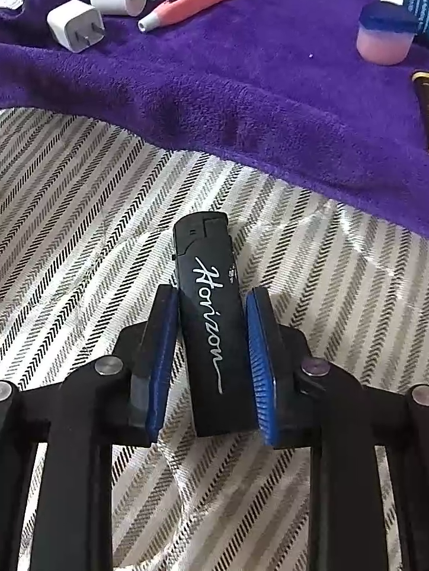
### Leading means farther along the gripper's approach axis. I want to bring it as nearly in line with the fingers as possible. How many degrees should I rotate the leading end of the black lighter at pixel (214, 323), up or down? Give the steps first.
Ends: upper (199, 212); lower (229, 434)
Axis, lower to upper (right, down, forward): x=-0.12, y=-0.93, z=0.35
Fingers: x=-0.01, y=-0.46, z=0.89
Result: Turn it down by 41 deg

